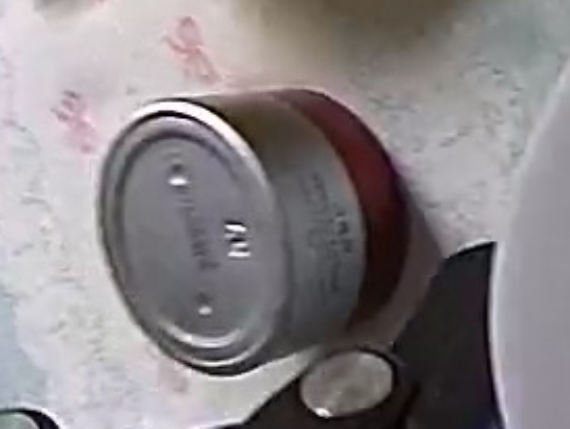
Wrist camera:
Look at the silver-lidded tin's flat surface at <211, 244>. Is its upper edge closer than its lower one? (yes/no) Yes.
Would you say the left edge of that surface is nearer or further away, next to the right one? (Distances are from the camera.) Further away.
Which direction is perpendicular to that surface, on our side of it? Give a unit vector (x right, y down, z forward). (-0.61, 0.16, -0.78)
